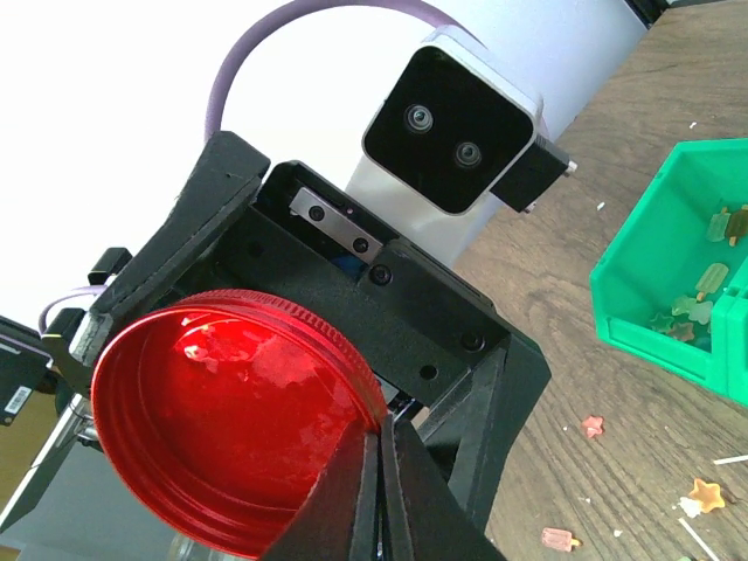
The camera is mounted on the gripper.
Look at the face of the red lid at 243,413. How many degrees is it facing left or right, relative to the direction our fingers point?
9° left
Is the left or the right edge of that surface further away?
Left
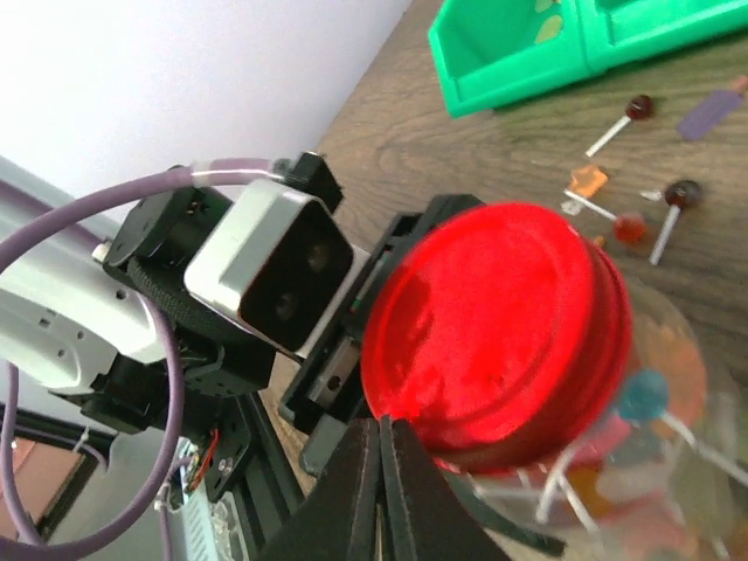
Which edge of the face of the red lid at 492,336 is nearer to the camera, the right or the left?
Right
